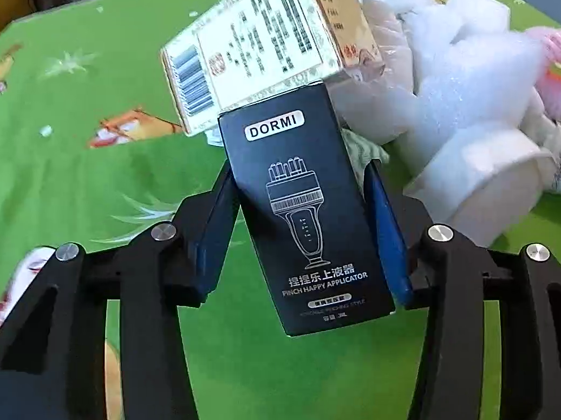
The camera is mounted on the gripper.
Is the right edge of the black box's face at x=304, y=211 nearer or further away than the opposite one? Nearer.
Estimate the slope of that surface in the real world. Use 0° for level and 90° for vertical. 41°.
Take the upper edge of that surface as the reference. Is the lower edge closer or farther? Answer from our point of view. Farther.
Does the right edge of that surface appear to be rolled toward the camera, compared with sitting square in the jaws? Yep.
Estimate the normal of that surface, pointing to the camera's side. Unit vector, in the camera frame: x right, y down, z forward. (-0.22, 0.14, -0.97)
